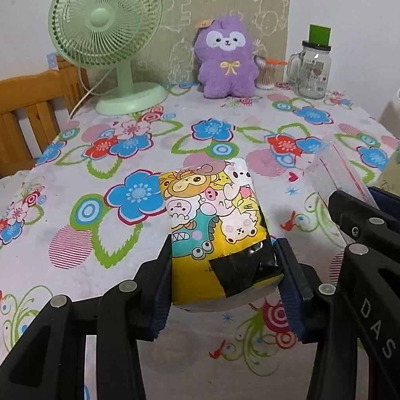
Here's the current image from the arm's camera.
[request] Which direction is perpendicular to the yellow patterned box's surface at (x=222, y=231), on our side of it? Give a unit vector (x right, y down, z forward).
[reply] x=0.06, y=-0.52, z=-0.85
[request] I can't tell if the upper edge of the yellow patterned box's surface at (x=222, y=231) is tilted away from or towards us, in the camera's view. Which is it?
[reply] Away.
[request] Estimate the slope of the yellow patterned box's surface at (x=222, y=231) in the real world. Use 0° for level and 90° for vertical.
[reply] 16 degrees.
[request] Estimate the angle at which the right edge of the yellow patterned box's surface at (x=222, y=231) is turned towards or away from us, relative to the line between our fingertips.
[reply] Away by 8 degrees.
